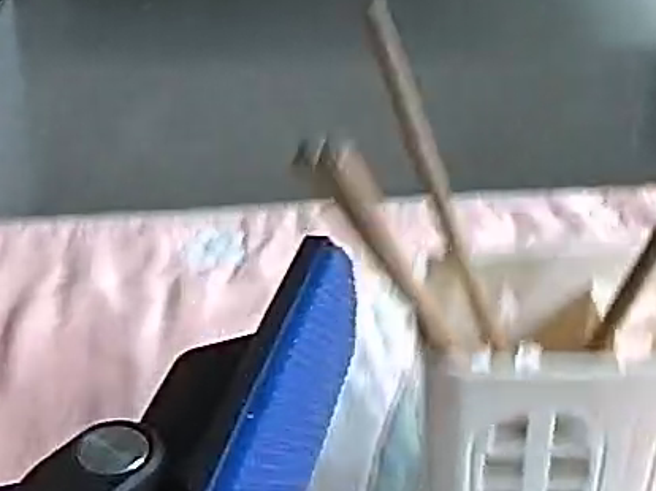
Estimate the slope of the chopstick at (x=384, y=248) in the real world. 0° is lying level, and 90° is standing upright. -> 63 degrees.
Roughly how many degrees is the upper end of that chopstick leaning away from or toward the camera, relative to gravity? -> Toward by 15 degrees.
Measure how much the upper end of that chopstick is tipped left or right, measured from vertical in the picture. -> Left by 33 degrees.
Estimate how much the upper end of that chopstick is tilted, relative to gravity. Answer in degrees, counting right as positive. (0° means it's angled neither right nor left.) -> -23
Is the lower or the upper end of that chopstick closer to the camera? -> Upper.
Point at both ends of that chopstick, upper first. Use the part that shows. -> (x=316, y=139) and (x=454, y=355)
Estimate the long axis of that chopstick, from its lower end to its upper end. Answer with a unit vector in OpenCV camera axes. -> (-0.41, -0.60, -0.69)
